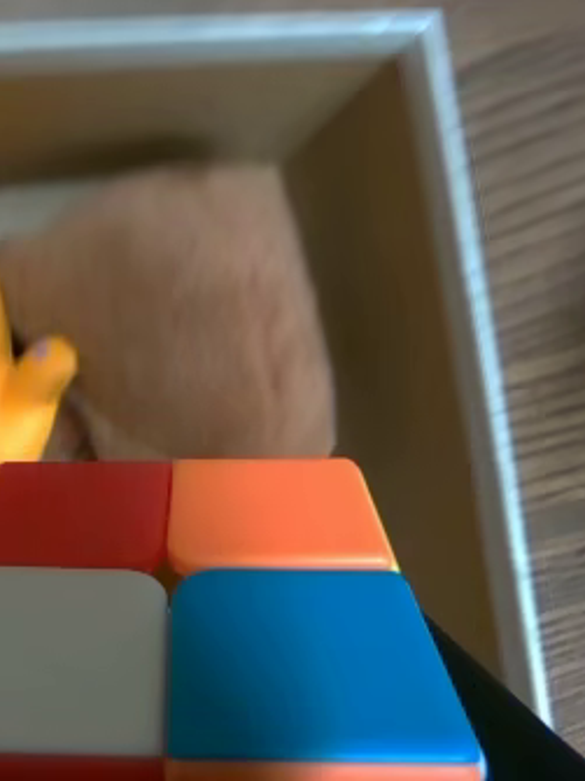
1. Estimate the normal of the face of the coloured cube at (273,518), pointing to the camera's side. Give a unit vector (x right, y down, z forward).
(0.10, -0.90, -0.43)
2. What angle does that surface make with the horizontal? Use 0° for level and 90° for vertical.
63 degrees
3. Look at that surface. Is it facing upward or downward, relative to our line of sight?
up
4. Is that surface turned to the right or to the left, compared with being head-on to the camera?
right
